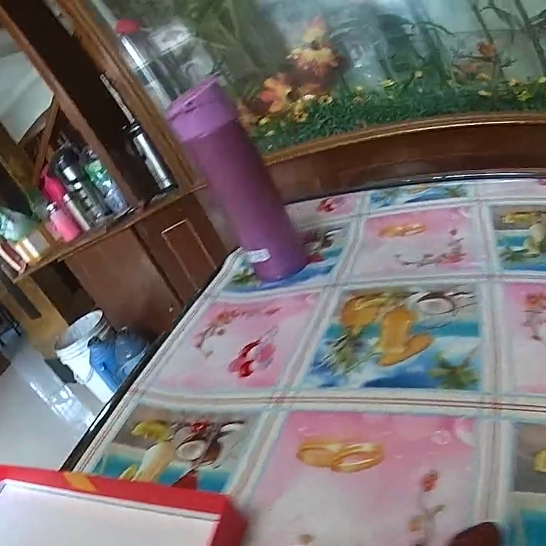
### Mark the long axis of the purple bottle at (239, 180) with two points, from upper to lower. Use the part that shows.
(187, 88) and (286, 277)

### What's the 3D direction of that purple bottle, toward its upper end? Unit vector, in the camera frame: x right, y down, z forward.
(-0.37, -0.85, -0.38)

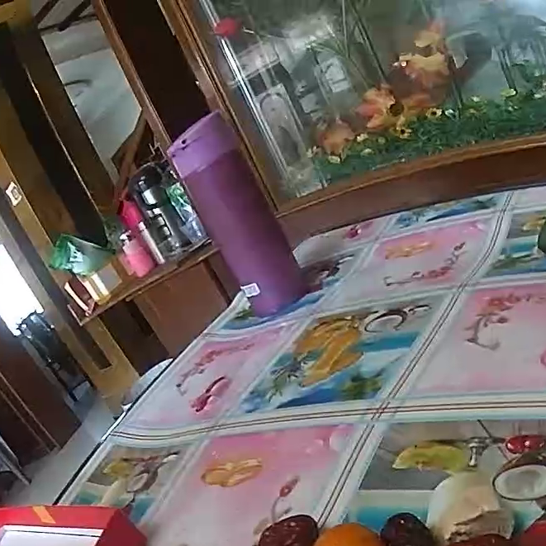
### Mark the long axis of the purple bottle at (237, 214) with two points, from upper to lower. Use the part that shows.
(190, 124) and (286, 307)

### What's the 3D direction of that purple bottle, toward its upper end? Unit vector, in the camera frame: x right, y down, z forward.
(-0.47, -0.86, -0.19)

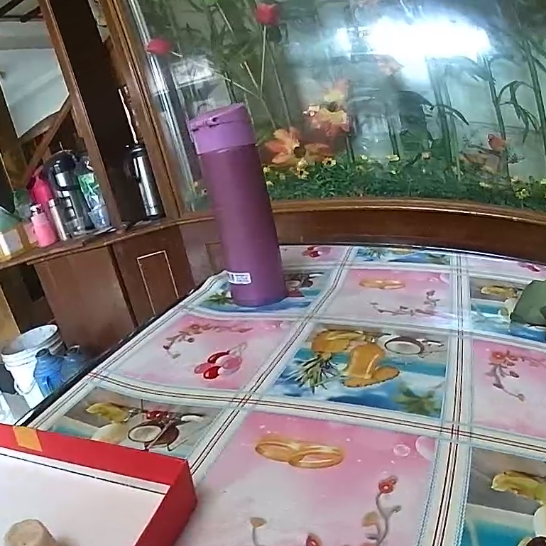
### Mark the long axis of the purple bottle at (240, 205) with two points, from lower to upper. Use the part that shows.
(262, 305) and (214, 108)

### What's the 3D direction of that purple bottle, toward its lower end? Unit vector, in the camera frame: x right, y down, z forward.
(0.16, 0.95, 0.28)

